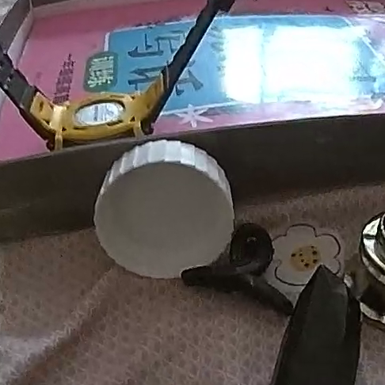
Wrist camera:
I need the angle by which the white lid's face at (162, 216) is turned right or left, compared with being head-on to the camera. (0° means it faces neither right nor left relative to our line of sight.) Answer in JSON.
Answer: {"direction": "left", "degrees": 3}
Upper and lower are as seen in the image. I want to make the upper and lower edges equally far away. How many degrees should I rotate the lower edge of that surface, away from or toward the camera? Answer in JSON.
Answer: {"turn": "toward", "degrees": 32}
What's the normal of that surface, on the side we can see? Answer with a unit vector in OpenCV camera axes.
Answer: x=0.00, y=0.48, z=-0.87
